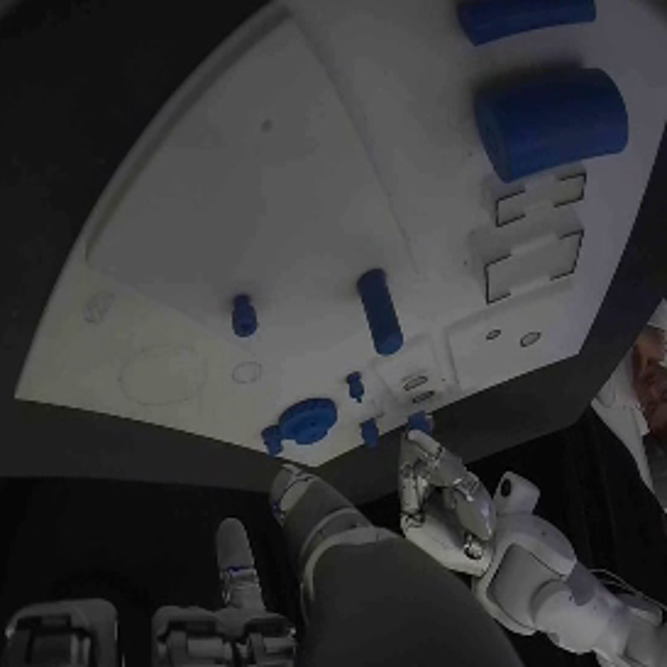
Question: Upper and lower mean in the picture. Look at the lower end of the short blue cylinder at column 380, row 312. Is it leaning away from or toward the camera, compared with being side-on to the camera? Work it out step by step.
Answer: Ends: lower column 392, row 353; upper column 368, row 271
Axis, upper to lower (right, down, forward): (0.25, 0.83, -0.49)
Result: Toward the camera.

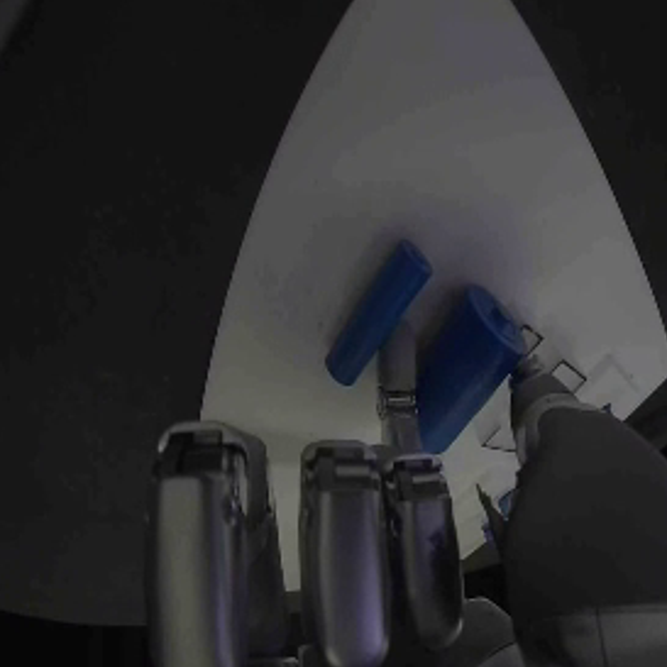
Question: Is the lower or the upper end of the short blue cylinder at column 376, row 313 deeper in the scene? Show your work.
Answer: Ends: upper column 419, row 250; lower column 336, row 377
Axis, lower to upper (right, down, forward): (0.51, -0.70, -0.49)
Result: The lower end.

